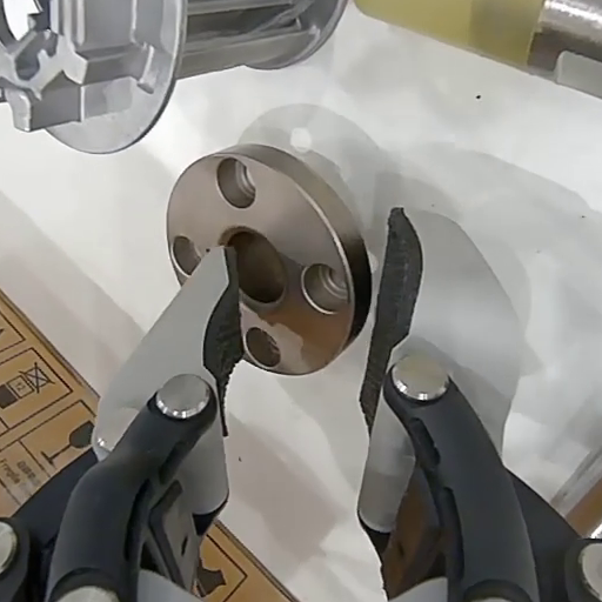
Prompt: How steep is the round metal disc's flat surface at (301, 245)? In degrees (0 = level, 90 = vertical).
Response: 6 deg.

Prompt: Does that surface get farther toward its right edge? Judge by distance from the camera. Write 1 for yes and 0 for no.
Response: 0

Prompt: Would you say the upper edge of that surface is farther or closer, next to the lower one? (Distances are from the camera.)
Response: Closer.

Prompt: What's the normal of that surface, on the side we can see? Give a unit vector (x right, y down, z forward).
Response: (-0.55, 0.41, -0.72)

